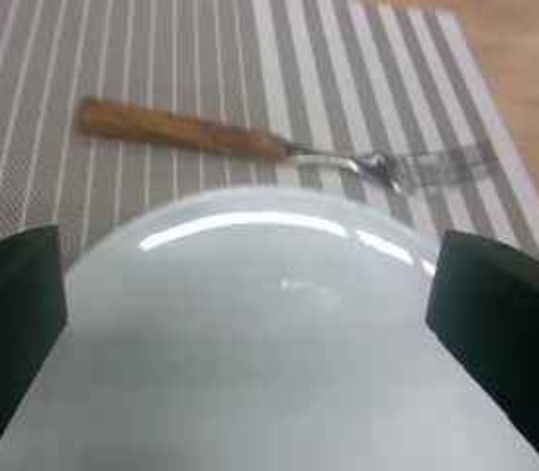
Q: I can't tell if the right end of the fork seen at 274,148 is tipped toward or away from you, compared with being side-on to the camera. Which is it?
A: away from me
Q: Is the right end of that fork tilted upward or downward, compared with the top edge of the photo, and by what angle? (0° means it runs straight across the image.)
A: downward by 11 deg
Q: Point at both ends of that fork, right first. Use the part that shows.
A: 489,188 and 79,112
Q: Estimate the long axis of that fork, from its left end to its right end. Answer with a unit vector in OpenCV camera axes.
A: (0.93, 0.13, 0.34)
